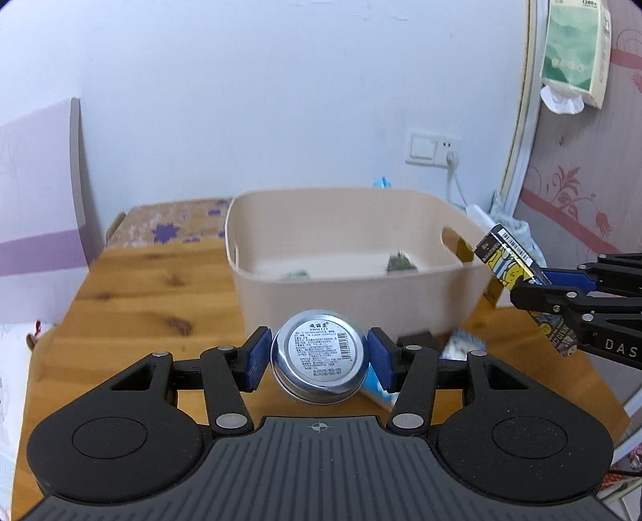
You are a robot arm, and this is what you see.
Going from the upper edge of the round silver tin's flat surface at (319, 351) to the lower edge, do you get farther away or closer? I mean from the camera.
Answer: Closer.
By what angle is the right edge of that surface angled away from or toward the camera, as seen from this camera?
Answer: 5° away.
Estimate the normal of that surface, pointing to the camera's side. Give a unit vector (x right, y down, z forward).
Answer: (0.08, -0.62, -0.78)
